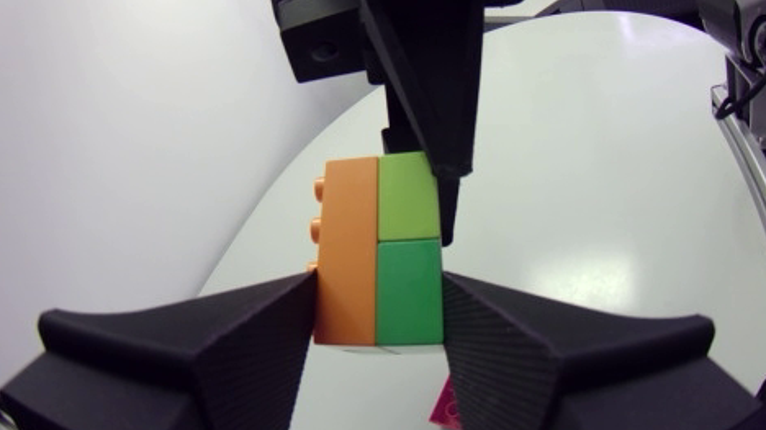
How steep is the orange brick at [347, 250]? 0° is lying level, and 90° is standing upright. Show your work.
Ends: lower [345, 344]; upper [351, 156]
Axis, upper to lower (right, down, forward): [0.00, 0.93, -0.36]
Up: [-0.51, -0.66, -0.55]
Result: 25°.

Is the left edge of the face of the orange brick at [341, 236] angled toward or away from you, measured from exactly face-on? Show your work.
Normal (right, down, forward): [-0.12, -0.34, -0.93]
Result: Away.

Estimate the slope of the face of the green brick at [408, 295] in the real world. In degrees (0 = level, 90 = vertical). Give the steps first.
Normal (right, down, forward): [-0.19, -0.43, -0.88]
Up: [-0.51, -0.66, -0.55]
Result: 30°.

